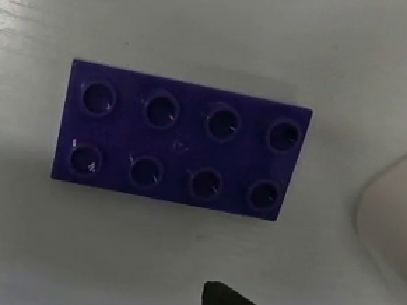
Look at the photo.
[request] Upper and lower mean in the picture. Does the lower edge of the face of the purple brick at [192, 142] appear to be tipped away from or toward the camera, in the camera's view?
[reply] away
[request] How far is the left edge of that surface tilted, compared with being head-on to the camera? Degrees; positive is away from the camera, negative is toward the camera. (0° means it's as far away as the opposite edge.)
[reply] -11
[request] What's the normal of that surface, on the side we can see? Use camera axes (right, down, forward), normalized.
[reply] x=0.21, y=0.18, z=-0.96
